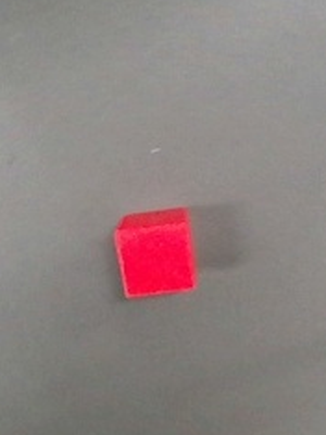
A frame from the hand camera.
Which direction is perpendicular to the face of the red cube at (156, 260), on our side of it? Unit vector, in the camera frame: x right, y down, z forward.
x=-0.04, y=0.20, z=-0.98
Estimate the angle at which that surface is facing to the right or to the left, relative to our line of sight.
3° left
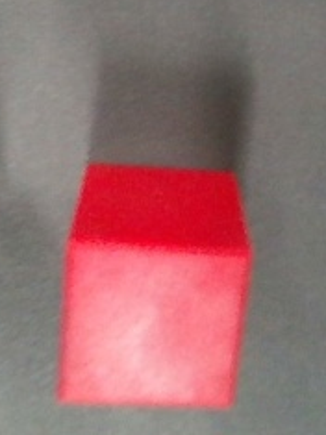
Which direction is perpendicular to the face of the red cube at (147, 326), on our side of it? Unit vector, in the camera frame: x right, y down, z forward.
x=0.01, y=0.44, z=-0.90
